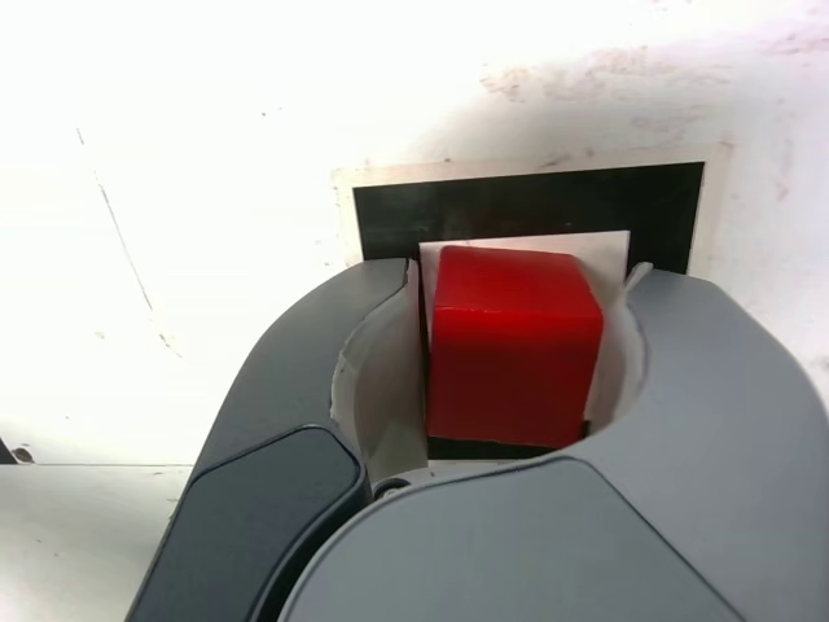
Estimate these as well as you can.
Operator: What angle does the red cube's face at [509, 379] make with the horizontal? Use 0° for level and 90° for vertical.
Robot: 6 deg
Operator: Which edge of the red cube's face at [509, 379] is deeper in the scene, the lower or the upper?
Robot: Lower
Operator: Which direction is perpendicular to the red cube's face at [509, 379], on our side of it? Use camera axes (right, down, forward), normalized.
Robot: x=-0.13, y=0.38, z=-0.91
